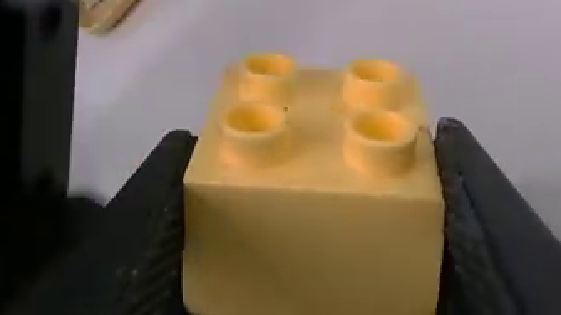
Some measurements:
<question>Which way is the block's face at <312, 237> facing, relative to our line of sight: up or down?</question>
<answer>Down.</answer>
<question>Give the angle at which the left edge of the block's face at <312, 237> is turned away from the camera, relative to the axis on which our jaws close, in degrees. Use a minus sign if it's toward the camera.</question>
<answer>3</answer>
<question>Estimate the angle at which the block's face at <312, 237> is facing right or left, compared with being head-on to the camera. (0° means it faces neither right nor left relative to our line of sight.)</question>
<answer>4° left.</answer>
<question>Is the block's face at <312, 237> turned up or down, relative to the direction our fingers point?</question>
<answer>Up.</answer>
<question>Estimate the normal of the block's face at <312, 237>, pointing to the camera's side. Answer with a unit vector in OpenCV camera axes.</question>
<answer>[-0.09, 0.59, -0.80]</answer>
